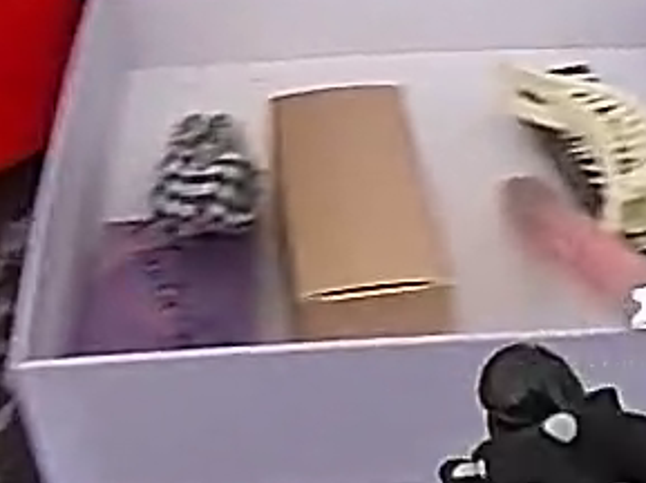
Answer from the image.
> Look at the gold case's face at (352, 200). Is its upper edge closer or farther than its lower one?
Farther
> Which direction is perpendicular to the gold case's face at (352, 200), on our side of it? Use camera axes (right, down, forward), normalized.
(-0.01, -0.76, -0.65)
